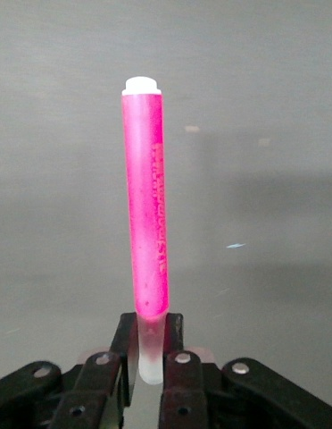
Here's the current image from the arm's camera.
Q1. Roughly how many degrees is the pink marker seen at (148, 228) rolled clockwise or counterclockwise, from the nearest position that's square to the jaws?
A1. Counterclockwise by 1 deg.

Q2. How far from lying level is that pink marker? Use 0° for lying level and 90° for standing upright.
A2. 3 deg.

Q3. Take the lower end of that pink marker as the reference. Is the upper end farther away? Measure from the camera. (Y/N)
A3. N

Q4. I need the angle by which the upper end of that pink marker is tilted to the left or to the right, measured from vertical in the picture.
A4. To the left by 3 deg.

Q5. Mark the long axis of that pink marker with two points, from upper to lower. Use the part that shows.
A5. (141, 77) and (155, 383)

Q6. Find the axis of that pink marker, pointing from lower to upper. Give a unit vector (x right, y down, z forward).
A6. (-0.03, -0.98, -0.20)

